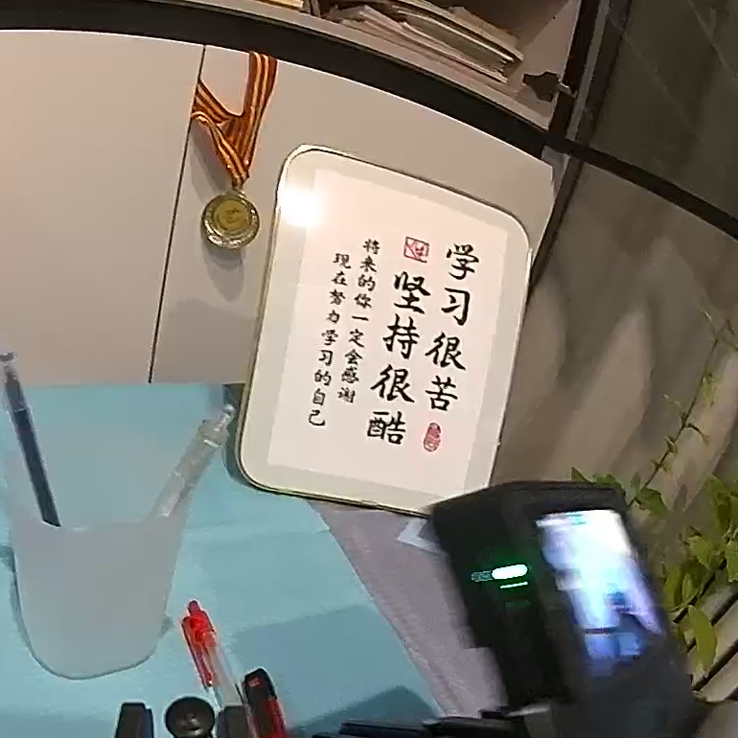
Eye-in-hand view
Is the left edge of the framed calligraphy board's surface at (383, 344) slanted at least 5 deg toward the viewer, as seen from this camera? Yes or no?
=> Yes
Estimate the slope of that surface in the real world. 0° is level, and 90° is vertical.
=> 65 deg
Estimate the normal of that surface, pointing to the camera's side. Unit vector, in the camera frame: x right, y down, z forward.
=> [0.34, 0.02, -0.94]
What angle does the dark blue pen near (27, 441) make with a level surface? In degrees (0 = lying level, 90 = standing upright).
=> 62 deg
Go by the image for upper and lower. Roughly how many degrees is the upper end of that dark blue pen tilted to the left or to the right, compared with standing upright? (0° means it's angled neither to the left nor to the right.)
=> 17 deg to the left
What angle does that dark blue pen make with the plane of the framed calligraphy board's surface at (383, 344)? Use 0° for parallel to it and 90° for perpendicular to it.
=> 6 deg
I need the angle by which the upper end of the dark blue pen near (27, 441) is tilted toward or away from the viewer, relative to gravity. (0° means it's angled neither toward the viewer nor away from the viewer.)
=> 24 deg away from the viewer
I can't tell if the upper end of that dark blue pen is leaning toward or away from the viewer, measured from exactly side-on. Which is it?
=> Toward the viewer
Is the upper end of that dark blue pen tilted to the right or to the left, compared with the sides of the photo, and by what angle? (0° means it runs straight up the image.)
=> 16 deg to the left
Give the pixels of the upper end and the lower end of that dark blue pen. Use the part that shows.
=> (3, 352) and (54, 529)
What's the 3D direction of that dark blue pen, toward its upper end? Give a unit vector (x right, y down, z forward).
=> [-0.10, -0.98, -0.16]
